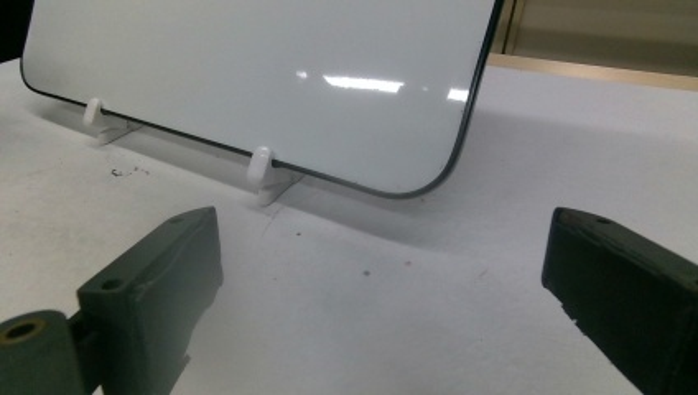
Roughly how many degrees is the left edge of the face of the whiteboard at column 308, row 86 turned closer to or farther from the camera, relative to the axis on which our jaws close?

23 deg farther from the camera

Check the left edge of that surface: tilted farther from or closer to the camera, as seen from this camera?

farther from the camera

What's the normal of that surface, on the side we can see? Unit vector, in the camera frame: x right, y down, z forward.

(-0.39, -0.03, -0.92)

